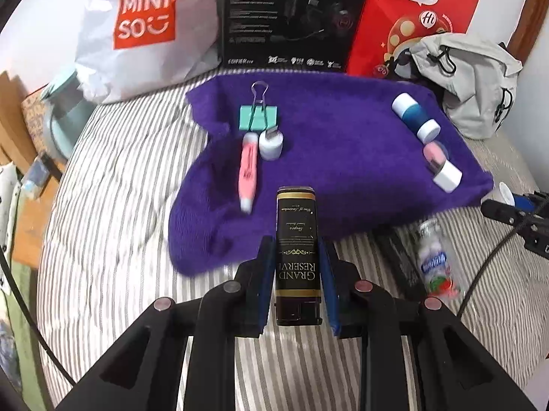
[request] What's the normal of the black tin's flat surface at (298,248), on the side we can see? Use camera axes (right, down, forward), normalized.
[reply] (-0.02, -0.42, -0.91)
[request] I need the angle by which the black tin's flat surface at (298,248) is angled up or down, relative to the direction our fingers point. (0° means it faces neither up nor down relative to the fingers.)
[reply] 45 deg up
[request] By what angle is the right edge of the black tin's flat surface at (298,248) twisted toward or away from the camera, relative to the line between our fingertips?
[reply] 3 deg away
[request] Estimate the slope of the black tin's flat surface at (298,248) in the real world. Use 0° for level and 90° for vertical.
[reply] 5 deg
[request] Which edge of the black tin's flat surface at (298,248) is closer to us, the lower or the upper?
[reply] lower
